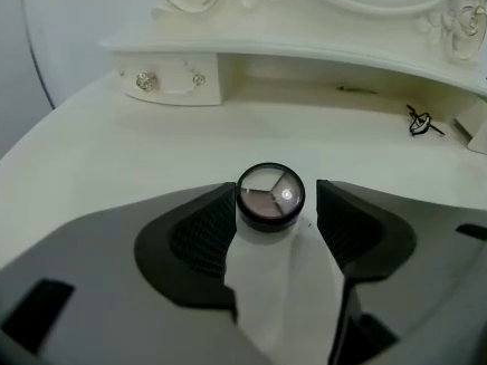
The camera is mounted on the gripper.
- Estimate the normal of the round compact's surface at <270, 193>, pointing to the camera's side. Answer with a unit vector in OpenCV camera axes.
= (-0.03, -0.49, -0.87)
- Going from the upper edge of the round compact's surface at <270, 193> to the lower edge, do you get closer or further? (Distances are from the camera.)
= Closer
